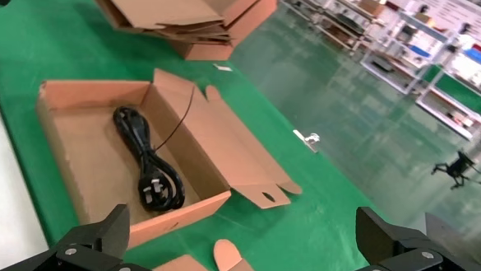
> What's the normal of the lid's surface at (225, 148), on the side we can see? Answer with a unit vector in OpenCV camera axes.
x=0.65, y=-0.71, z=-0.27
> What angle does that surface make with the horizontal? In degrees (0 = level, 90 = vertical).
18°
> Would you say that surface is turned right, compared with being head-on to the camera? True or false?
true
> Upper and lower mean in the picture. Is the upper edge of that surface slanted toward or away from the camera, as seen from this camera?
away
